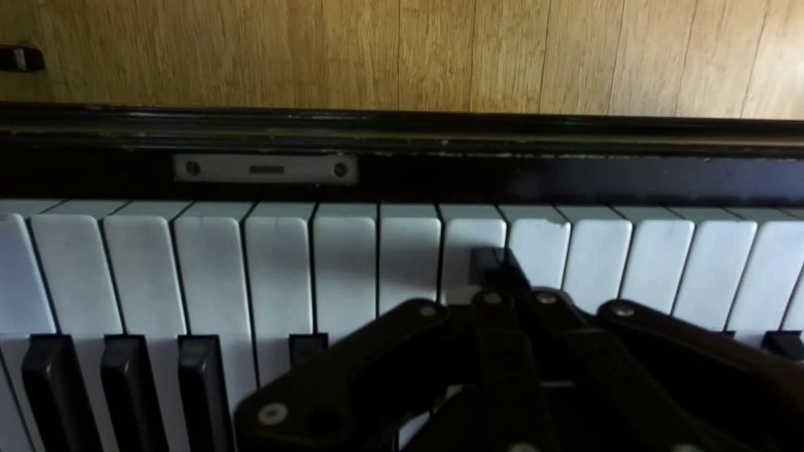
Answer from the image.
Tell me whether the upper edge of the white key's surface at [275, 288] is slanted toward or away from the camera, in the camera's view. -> Toward the camera
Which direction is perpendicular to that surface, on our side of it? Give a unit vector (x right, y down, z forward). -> [0.05, 0.35, -0.94]
